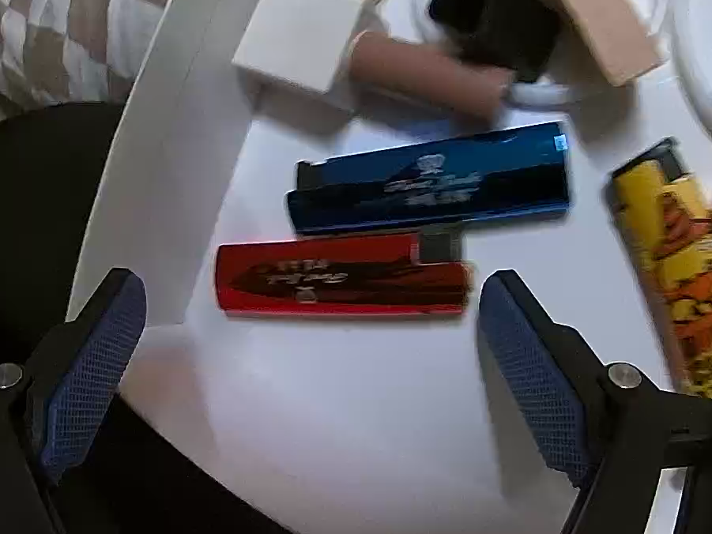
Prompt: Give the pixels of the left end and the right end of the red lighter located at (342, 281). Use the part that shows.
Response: (213, 275) and (471, 280)

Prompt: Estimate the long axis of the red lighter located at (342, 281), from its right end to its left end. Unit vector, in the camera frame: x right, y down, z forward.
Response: (-0.92, 0.00, 0.38)

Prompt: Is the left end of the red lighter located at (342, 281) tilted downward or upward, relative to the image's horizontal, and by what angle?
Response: Upward by 1°

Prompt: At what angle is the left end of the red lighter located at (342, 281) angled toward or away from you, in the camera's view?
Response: Away from me by 26°

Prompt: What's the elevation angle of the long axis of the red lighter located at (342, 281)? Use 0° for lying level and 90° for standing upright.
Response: 2°

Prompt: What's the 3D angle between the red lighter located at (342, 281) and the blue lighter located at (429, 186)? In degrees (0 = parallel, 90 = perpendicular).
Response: 3°

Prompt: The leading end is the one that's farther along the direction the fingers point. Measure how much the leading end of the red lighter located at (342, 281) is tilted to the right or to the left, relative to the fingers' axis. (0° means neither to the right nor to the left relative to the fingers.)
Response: To the left by 65°

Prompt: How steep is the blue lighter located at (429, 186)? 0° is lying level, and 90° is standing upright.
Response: 3°

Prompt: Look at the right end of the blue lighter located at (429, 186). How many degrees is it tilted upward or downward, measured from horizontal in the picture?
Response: Upward by 8°

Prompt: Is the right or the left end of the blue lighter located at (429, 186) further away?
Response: The left end

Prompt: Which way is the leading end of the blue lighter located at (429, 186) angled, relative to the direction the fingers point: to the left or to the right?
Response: To the left

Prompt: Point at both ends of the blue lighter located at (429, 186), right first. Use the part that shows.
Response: (571, 165) and (286, 204)

